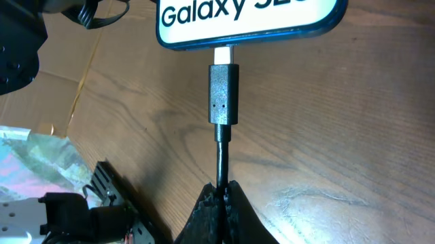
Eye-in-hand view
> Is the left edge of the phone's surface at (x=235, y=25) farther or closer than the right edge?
Farther.
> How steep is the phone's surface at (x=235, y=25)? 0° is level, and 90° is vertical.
17°.
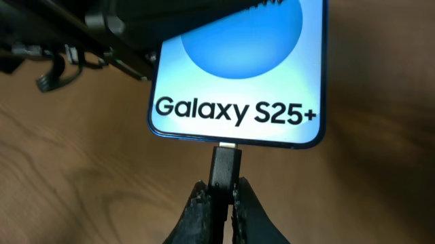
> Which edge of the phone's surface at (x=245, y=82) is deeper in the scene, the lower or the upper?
Upper.
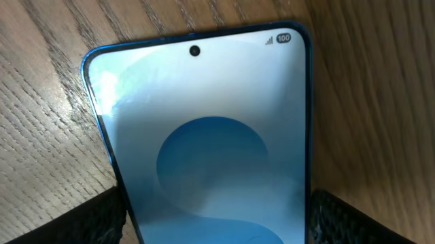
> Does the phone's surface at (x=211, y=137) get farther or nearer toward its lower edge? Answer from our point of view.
Farther.
